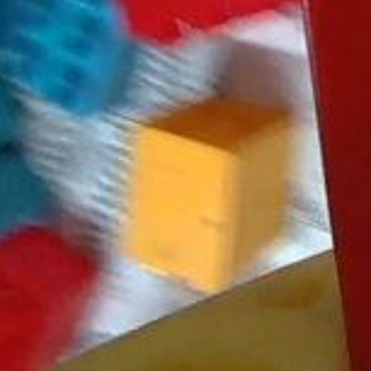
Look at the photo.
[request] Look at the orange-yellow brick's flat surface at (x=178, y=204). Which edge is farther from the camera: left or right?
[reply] Left
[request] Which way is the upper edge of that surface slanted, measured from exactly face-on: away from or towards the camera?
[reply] Towards
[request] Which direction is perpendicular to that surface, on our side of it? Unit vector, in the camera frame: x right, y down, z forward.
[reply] (-0.62, 0.30, -0.73)
